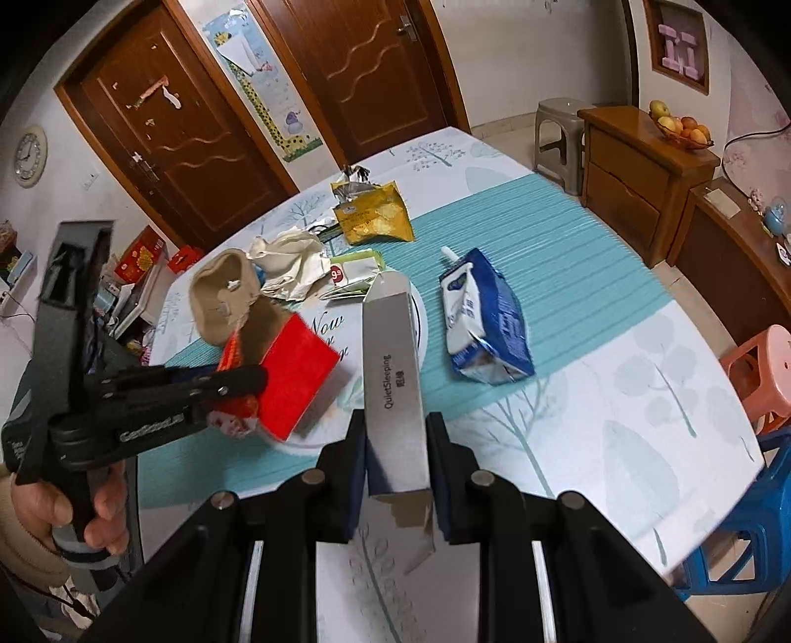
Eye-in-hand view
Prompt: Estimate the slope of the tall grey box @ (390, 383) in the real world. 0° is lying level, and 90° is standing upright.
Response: 10 degrees

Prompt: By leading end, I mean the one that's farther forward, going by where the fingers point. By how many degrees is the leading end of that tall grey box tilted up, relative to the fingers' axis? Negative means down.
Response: 32

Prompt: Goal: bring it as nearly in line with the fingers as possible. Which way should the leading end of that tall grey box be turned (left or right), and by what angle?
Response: turn it 3 degrees right

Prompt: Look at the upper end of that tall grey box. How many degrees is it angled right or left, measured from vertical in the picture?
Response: 3 degrees left

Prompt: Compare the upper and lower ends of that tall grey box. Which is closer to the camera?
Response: the lower end

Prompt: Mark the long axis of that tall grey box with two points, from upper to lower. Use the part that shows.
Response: (385, 271) and (396, 494)

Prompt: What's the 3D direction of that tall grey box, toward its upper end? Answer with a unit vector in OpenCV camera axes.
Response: (-0.05, -0.68, 0.73)

